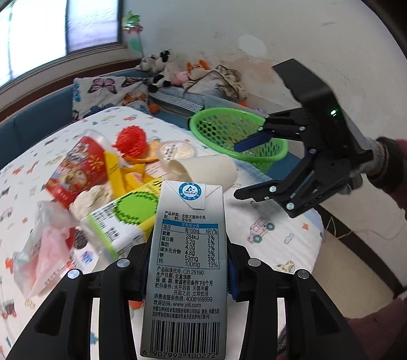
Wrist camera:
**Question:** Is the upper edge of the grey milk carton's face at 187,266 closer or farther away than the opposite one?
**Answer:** Farther away

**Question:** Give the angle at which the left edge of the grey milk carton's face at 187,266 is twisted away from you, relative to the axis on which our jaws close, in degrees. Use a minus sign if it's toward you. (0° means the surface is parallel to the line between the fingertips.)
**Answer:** -3

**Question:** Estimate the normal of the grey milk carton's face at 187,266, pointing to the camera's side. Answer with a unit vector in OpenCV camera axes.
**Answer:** [0.14, -0.63, -0.77]

